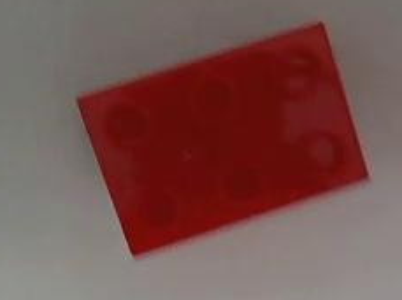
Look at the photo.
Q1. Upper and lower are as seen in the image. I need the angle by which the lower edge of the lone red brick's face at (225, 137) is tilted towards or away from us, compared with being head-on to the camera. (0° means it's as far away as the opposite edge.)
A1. 4 degrees away

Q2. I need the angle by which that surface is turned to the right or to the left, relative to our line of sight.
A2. 4 degrees right

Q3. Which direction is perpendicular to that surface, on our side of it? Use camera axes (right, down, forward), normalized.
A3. (0.03, 0.08, -1.00)

